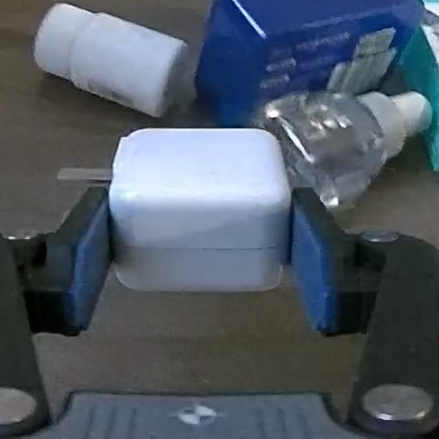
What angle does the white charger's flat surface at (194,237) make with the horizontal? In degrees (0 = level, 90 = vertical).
69°.

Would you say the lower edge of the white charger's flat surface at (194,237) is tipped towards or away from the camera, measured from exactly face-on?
Away.

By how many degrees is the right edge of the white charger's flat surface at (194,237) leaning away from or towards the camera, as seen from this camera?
Towards by 5°.

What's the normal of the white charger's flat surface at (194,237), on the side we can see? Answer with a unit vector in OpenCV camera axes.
(-0.04, 0.50, -0.86)

